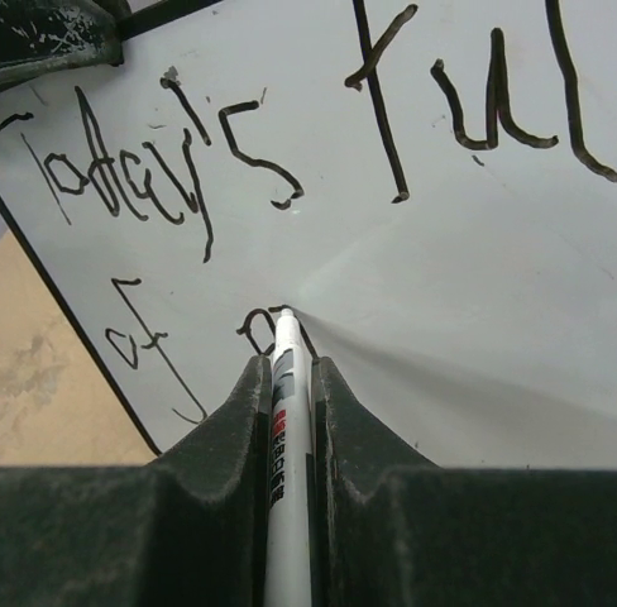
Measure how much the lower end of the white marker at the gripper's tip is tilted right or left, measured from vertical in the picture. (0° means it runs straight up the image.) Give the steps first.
Ends: lower (288,606); upper (291,310)
Result: left by 1°
